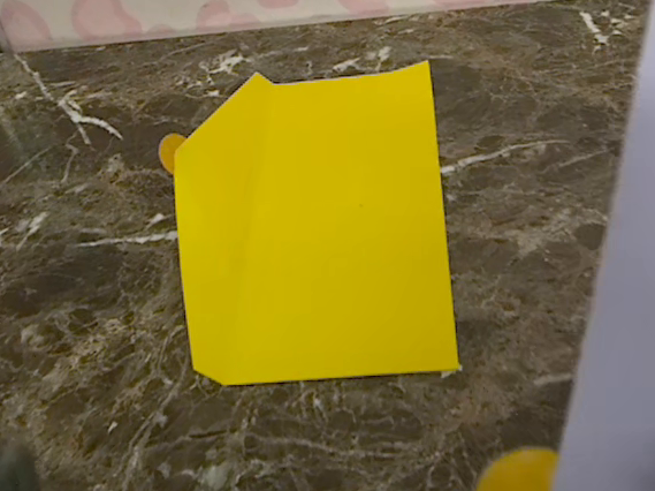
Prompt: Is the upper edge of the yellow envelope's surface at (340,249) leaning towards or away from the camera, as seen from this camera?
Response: away from the camera

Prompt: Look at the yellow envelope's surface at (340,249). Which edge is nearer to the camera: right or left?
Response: the right edge

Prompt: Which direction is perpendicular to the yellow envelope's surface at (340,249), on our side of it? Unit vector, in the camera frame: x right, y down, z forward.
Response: [-0.14, -0.65, -0.75]

